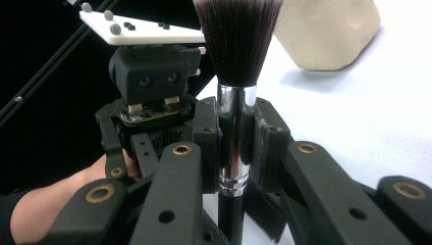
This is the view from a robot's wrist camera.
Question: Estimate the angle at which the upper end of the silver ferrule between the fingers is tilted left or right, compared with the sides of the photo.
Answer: right by 4 degrees

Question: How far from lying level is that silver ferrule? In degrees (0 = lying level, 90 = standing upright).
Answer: 42 degrees

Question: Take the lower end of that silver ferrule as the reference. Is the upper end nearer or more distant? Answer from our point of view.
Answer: nearer

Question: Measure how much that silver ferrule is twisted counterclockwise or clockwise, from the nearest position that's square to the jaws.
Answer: clockwise by 2 degrees

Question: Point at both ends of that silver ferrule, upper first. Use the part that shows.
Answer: (238, 85) and (231, 196)

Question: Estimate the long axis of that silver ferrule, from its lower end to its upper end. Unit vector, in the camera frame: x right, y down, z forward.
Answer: x=0.04, y=-0.97, z=-0.23

